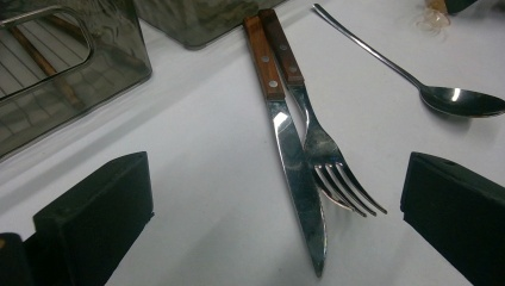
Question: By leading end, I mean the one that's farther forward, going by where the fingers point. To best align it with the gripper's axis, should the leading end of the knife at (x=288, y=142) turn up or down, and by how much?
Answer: Turn it 40° down.

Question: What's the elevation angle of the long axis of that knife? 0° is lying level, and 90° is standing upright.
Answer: 2°.

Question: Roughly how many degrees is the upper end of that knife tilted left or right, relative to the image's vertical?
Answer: 17° left.

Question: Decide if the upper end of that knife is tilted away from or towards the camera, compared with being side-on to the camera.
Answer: Away.

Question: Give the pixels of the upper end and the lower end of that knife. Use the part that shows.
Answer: (x=250, y=16) and (x=327, y=274)

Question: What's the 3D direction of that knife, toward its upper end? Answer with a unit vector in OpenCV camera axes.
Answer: [-0.18, -0.83, 0.53]

